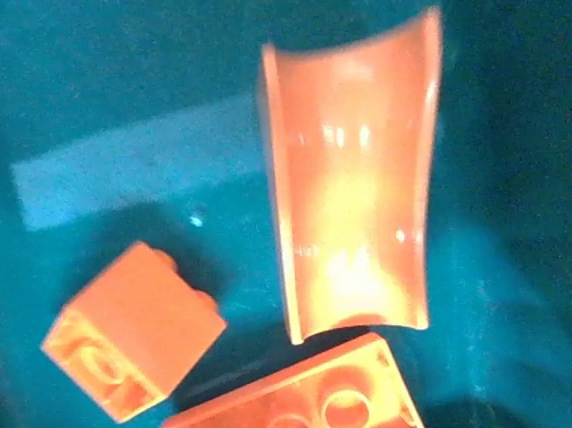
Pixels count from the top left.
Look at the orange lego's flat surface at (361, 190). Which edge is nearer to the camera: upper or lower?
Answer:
Upper.
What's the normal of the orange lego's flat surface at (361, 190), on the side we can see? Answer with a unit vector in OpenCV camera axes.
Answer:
x=0.01, y=0.35, z=-0.94
